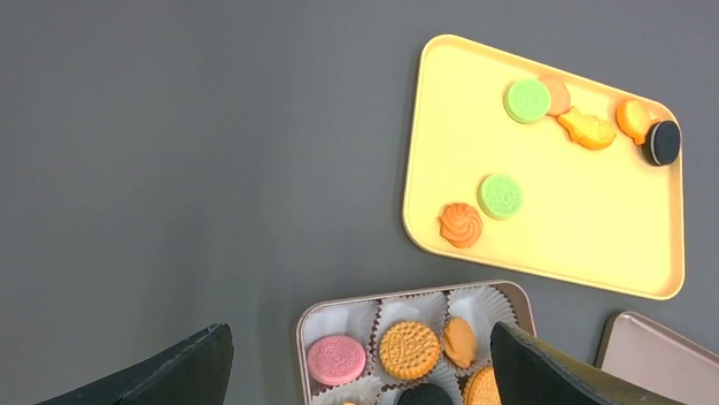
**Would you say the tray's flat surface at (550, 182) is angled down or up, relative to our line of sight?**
Up.

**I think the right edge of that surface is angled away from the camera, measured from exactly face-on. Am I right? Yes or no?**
Yes.

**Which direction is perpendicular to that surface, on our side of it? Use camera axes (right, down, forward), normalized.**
(0.25, -0.32, -0.91)

